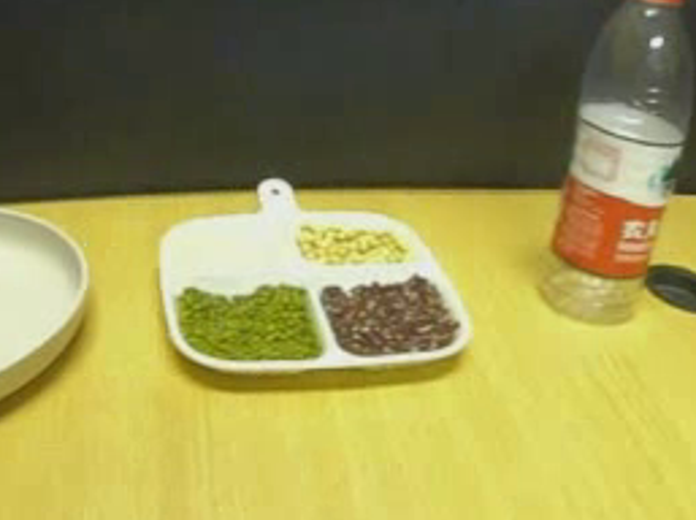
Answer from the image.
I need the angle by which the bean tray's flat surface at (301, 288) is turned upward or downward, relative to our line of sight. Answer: up by 55 degrees
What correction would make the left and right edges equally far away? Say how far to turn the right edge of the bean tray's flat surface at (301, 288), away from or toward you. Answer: turn it toward me by 3 degrees
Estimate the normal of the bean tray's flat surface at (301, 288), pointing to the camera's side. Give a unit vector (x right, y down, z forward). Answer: x=0.06, y=-0.84, z=-0.54
